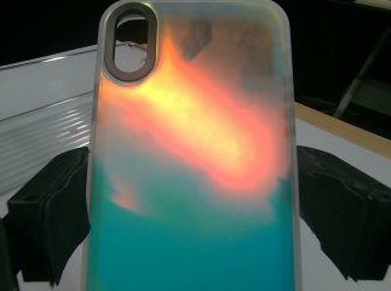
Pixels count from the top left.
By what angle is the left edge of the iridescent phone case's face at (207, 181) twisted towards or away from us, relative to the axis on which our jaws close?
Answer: Away from us by 1 degree.
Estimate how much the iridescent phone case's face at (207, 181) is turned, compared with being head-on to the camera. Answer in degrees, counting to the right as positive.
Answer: 8
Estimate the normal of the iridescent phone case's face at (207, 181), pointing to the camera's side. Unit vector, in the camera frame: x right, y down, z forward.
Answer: x=0.09, y=-0.16, z=-0.98
